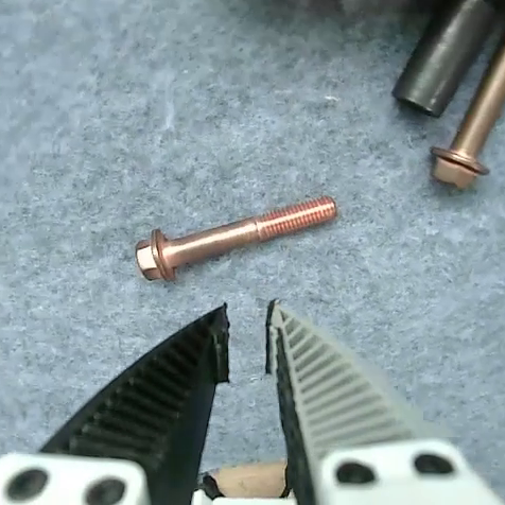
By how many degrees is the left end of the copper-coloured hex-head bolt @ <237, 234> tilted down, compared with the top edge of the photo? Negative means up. 16
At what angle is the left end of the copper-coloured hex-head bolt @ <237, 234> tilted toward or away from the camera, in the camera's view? 7 degrees away from the camera
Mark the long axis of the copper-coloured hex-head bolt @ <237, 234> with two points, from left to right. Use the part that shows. <137, 263> and <336, 206>
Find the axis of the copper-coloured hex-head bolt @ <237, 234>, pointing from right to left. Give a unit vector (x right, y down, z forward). (-0.96, 0.27, 0.09)
